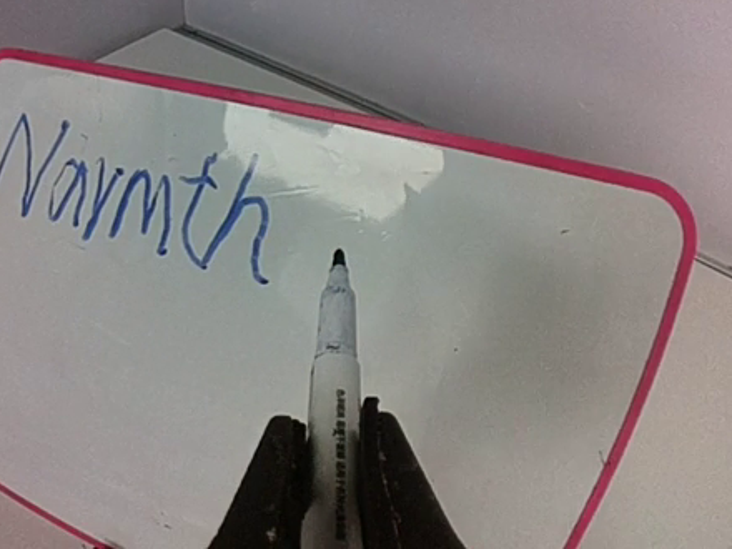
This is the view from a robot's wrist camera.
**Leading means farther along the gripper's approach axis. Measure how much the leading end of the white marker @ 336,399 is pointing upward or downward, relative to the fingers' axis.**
7 degrees downward.

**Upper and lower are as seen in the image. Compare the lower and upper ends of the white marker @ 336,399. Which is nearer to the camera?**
The lower end.

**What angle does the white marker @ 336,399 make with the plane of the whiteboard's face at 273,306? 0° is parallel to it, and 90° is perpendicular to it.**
70 degrees.

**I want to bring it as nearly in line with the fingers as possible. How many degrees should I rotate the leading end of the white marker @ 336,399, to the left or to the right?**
Turn it 1 degree to the left.

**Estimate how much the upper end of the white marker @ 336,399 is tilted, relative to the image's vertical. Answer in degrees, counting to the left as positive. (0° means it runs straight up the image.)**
0

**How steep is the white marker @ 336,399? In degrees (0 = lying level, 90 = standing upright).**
18 degrees.

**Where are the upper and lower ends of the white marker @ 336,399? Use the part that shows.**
337,250 and 334,548

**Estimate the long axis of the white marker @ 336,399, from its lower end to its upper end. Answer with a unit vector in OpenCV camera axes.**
x=-0.04, y=-0.52, z=0.85

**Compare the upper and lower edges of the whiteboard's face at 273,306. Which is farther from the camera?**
The lower edge.

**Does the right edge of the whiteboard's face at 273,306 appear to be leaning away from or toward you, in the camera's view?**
Toward me.

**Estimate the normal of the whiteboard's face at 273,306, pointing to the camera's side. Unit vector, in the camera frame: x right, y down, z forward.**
x=-0.18, y=0.27, z=-0.95

